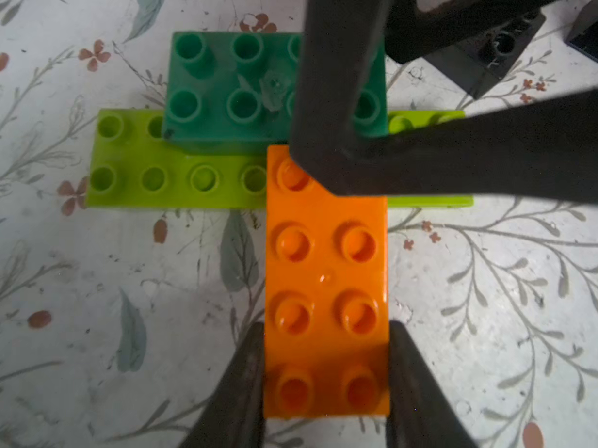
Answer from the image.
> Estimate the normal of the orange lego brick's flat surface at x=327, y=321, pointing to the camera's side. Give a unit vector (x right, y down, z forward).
x=0.04, y=-0.04, z=-1.00
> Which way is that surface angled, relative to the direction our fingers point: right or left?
Right.
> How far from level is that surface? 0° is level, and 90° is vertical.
8°.
